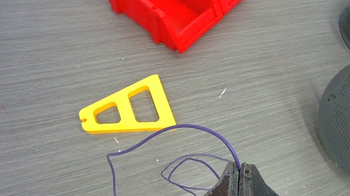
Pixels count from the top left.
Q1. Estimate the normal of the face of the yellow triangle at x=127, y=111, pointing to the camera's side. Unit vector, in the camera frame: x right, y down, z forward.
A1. [0.00, -0.46, -0.89]

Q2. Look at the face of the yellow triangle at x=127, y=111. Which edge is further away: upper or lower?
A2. upper

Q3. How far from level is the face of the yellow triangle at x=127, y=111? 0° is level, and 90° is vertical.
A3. 0 deg

